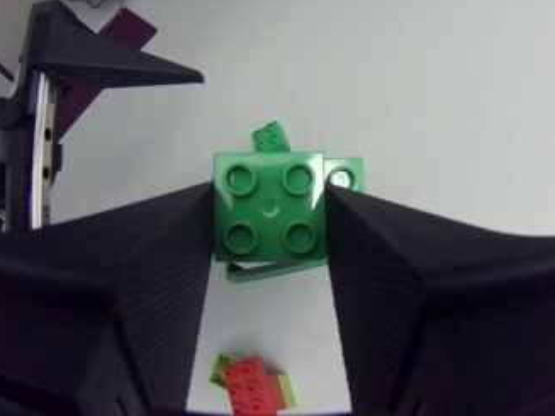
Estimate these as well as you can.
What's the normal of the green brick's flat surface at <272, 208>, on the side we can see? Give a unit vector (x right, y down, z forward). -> [0.10, 0.10, -0.99]
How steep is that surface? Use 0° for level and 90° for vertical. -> 42 degrees.
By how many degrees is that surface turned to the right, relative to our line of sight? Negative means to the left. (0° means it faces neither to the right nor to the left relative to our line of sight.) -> 5
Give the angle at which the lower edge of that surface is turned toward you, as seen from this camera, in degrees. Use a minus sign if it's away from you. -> -6
